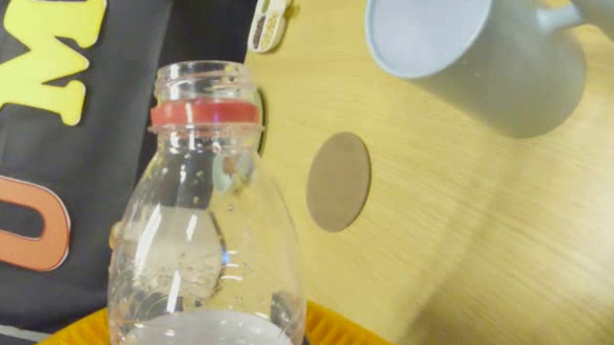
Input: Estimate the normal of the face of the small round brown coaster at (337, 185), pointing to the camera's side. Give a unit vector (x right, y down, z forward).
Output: (-0.85, -0.19, -0.49)
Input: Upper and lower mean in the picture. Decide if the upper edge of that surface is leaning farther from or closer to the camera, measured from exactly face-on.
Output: Farther
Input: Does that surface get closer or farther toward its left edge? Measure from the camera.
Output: Farther
